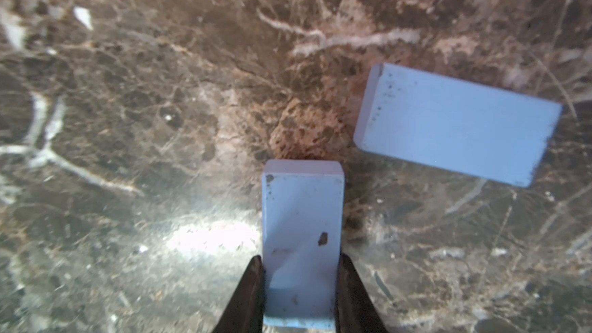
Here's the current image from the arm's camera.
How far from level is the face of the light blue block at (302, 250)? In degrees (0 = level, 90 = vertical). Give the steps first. Normal (right, down, forward): (0.00, 0.29, -0.96)
Up: (-0.05, 0.33, -0.94)
Result: 4 degrees.
